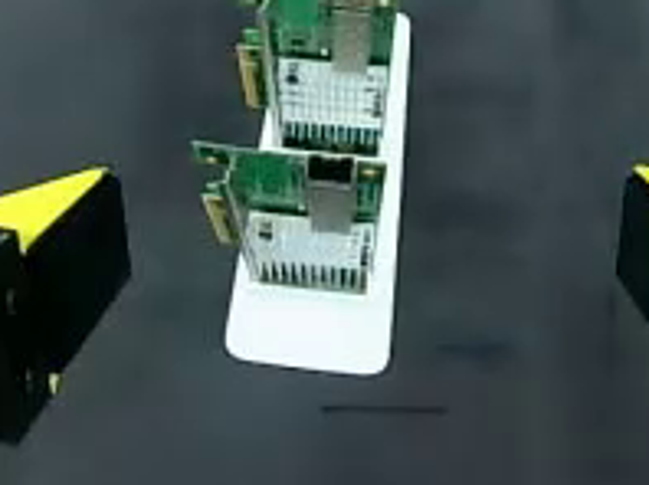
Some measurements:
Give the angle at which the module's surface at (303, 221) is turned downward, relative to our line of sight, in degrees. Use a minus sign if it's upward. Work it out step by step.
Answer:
Normal (right, down, forward): [-0.09, 0.92, -0.38]
Result: 66
